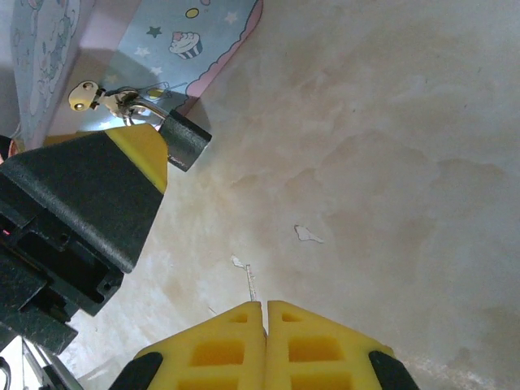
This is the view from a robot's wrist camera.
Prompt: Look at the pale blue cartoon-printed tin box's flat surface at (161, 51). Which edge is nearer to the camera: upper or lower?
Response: the upper edge

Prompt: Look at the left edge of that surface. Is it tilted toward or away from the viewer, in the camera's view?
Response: toward

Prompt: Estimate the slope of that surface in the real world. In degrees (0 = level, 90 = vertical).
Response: 88 degrees

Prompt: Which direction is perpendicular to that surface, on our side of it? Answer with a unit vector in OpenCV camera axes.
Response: (0.41, 0.86, -0.30)

